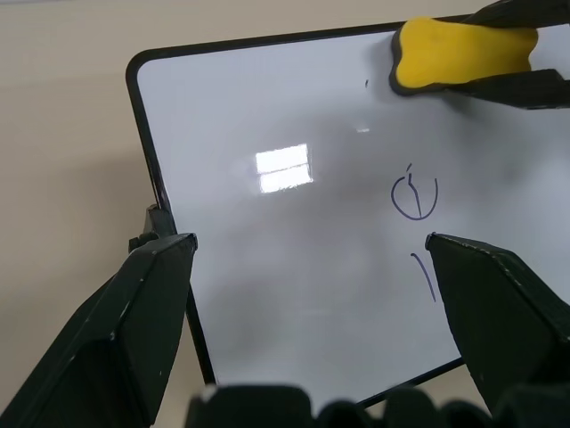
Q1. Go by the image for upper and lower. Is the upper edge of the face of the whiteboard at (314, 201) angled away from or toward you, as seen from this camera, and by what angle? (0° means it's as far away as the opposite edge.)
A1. Away from me by 3 degrees.

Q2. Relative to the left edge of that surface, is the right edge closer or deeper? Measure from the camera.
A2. Deeper.

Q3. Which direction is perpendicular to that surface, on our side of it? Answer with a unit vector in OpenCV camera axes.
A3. (0.30, -0.02, -0.96)

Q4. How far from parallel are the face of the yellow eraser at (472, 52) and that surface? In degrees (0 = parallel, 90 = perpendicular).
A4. 17 degrees.

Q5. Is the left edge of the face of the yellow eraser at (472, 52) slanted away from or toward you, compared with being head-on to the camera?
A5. Toward me.

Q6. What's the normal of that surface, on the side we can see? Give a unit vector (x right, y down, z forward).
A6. (0.08, 0.18, -0.98)

